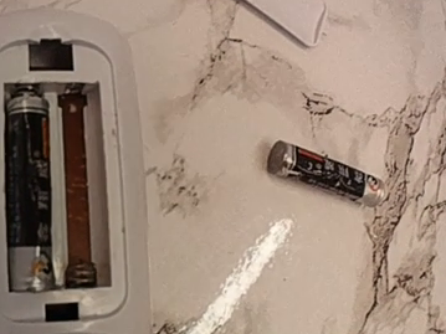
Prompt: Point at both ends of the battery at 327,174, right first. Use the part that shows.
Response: 385,197 and 270,152

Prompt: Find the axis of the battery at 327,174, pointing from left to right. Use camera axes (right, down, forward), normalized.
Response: (0.89, 0.28, 0.35)

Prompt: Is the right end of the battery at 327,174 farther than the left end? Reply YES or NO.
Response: YES

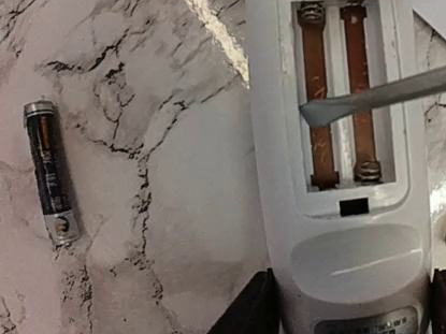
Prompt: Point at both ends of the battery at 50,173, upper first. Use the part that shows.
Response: 41,100 and 66,244

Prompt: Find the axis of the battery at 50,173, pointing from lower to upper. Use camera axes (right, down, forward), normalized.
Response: (-0.15, -0.98, -0.14)

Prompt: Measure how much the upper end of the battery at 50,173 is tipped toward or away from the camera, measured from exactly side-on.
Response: 5° toward the camera

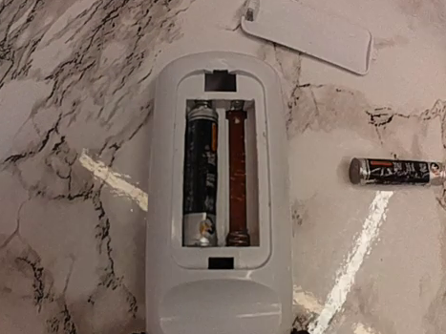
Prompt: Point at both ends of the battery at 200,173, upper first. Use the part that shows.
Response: 202,100 and 199,246

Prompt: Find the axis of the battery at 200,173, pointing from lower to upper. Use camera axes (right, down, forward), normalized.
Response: (0.00, -0.95, 0.30)

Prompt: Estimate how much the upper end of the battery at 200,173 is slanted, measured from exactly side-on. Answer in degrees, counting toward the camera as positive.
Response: -17

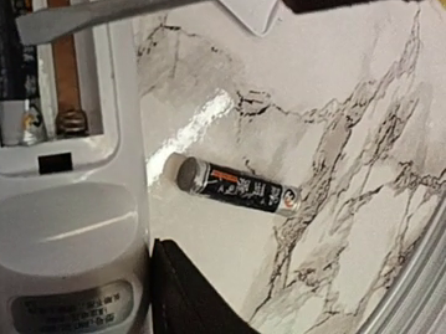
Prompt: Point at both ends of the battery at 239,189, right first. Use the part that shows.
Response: 300,204 and 178,172

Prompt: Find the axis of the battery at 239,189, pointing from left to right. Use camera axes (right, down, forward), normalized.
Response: (0.79, 0.24, 0.57)

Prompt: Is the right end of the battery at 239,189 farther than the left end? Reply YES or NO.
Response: YES

